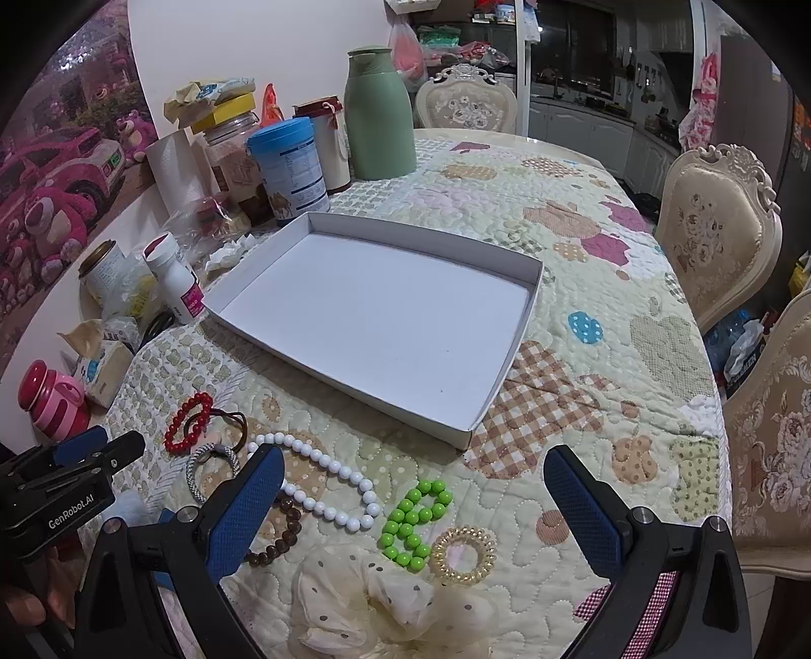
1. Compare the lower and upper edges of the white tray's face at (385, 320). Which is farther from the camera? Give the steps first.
Normal (right, down, forward): x=-0.10, y=-0.66, z=-0.74
Result: Upper.
